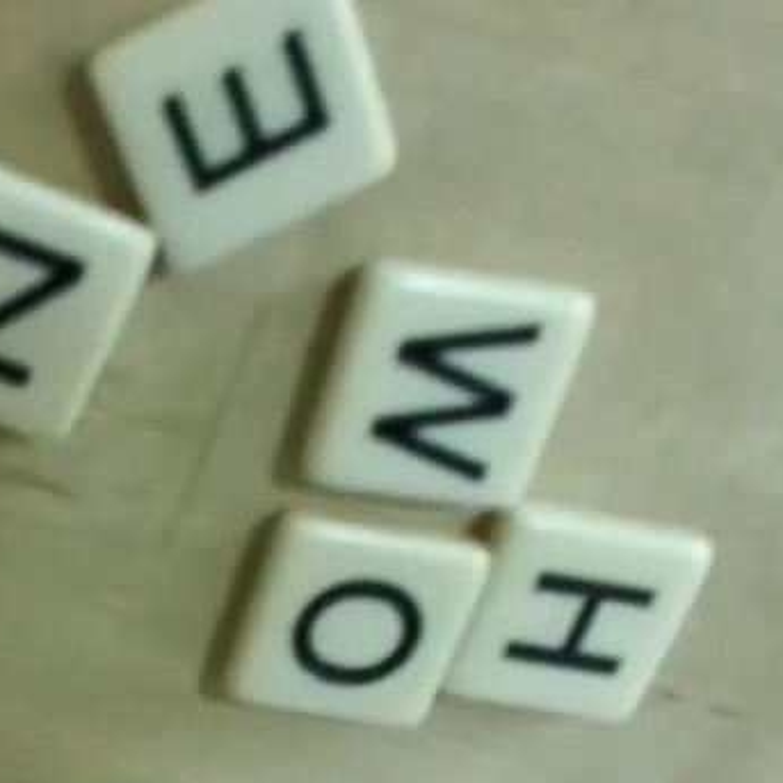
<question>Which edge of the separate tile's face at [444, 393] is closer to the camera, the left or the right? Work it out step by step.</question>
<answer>Normal (right, down, forward): [0.26, 0.32, -0.91]
Result: Left.</answer>
